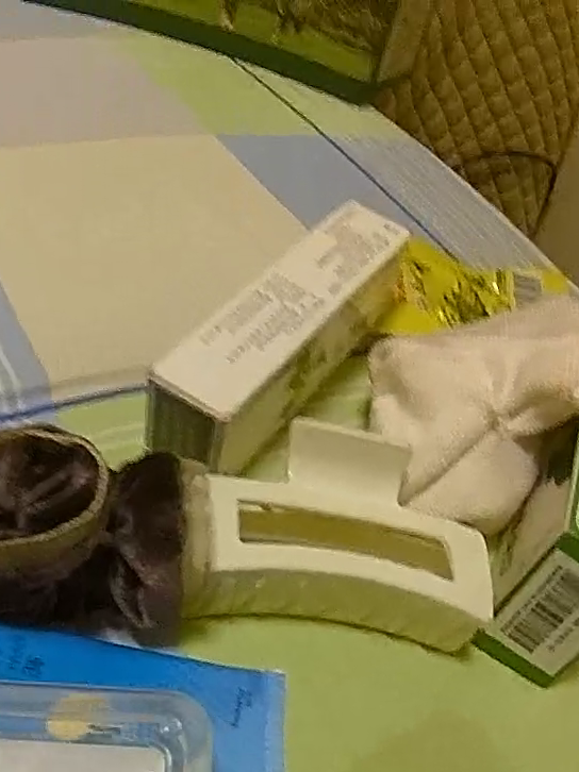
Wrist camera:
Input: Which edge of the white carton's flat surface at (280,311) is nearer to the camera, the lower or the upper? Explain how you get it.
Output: Normal (right, down, forward): (0.25, -0.66, -0.71)
Result: the lower edge
